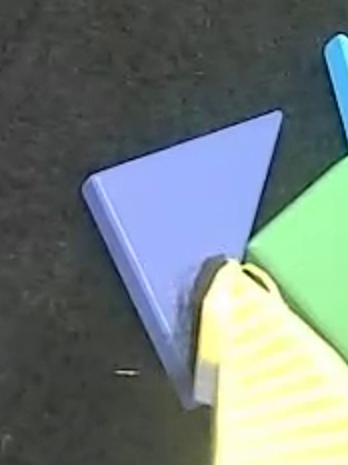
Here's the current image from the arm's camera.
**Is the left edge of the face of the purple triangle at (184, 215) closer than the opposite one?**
Yes.

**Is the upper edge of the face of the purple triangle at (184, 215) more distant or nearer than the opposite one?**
More distant.

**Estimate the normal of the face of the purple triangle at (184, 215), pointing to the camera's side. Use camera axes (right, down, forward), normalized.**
(0.34, -0.29, -0.89)

